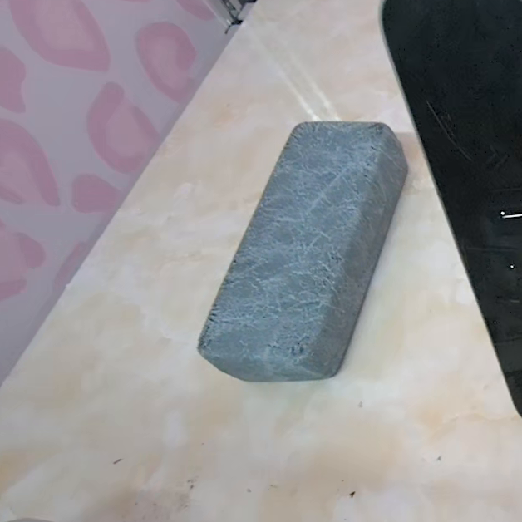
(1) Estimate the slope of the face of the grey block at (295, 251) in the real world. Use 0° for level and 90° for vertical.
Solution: 5 degrees
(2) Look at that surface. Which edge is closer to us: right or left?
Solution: right
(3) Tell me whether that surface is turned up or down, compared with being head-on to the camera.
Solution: up
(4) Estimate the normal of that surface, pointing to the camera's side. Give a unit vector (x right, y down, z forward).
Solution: x=-0.54, y=-0.57, z=-0.62
